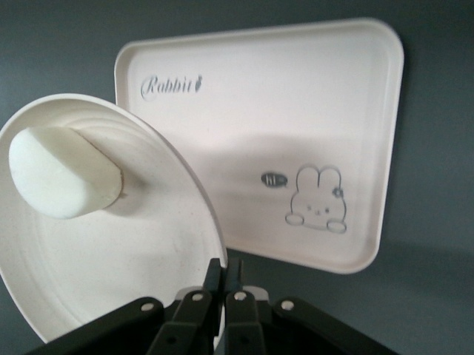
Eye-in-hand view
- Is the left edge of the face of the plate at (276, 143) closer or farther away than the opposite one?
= farther away
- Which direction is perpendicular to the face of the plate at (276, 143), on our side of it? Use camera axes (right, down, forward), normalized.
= [-0.41, 0.17, -0.90]
